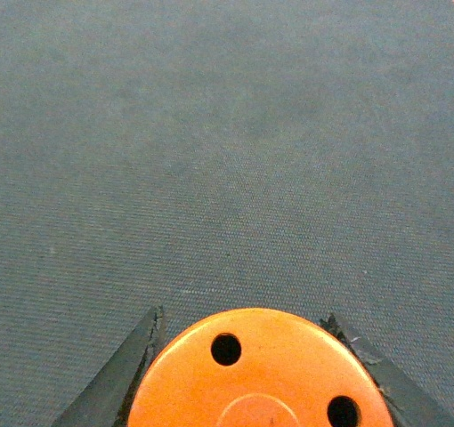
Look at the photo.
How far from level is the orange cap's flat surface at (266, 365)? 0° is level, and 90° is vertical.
8°
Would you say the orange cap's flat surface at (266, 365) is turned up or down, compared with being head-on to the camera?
up
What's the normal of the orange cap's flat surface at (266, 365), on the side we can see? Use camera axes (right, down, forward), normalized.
(0.03, -0.53, -0.85)
